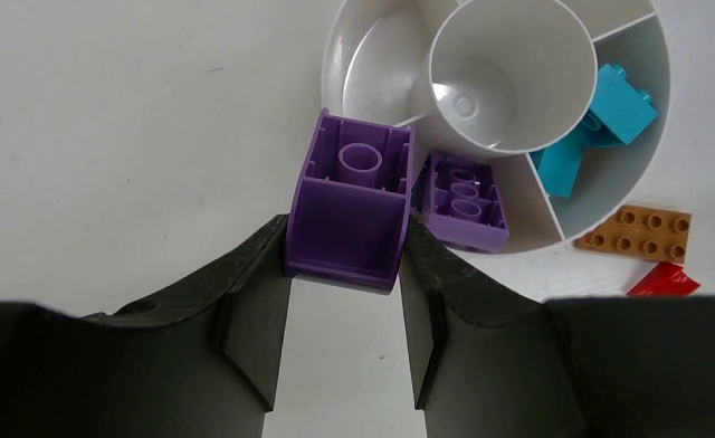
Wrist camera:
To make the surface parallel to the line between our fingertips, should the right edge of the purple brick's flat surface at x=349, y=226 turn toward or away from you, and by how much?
Turn it away from me by 4 degrees.
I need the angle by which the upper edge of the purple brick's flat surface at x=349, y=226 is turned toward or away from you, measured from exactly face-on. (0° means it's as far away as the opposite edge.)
Toward me by 25 degrees.
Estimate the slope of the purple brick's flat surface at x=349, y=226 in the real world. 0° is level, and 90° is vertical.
18 degrees.
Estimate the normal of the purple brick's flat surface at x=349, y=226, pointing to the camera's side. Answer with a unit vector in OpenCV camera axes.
(-0.07, 0.40, -0.91)
